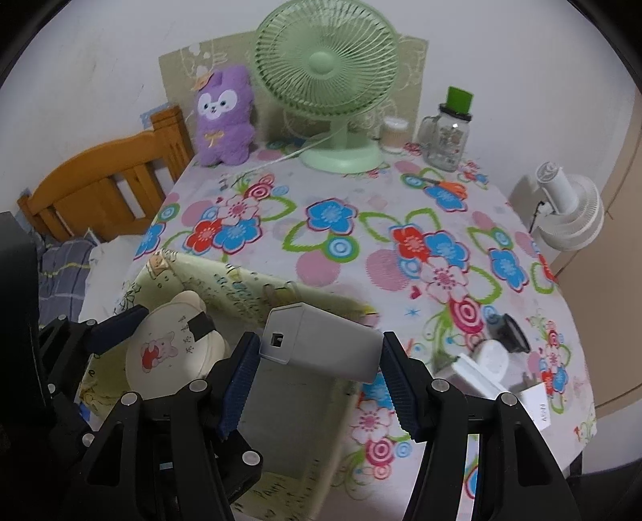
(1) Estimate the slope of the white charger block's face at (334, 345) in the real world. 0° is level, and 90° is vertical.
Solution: 37 degrees
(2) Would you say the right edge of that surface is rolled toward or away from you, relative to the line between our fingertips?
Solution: Away
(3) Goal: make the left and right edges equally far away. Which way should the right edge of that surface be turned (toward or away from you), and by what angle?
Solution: Turn it 32 degrees toward me
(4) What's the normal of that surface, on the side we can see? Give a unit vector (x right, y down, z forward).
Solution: (0.48, -0.21, -0.85)
